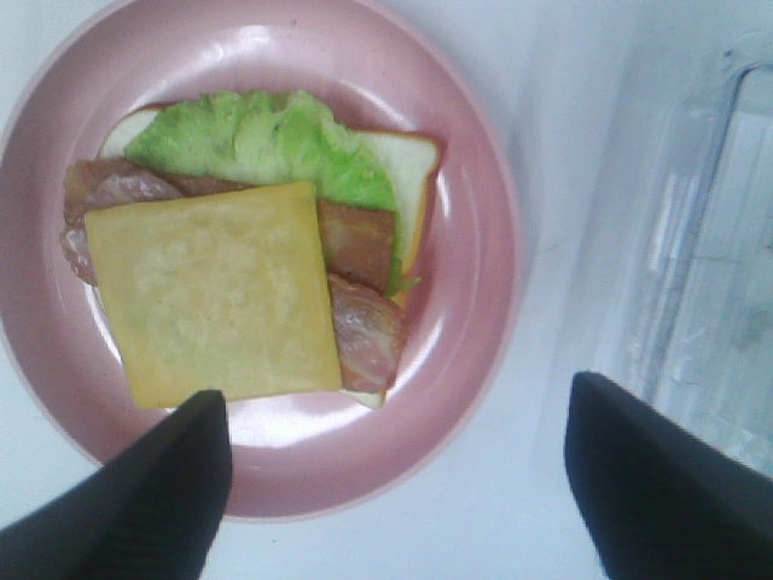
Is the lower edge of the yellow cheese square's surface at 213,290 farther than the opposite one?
yep
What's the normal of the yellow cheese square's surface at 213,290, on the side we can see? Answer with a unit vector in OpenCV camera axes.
[-0.03, 0.23, -0.97]
